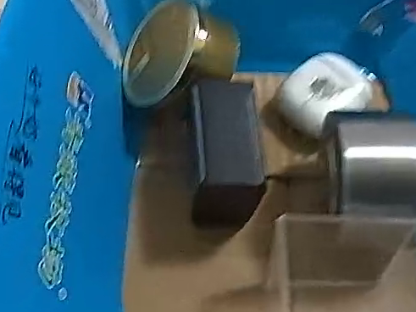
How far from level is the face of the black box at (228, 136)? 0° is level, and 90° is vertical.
10 deg
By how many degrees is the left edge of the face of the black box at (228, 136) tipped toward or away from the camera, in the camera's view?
7 deg toward the camera
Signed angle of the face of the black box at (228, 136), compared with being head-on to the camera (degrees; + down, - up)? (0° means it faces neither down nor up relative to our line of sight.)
-24
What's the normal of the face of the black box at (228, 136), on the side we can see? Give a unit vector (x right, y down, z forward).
[0.08, -0.38, -0.92]
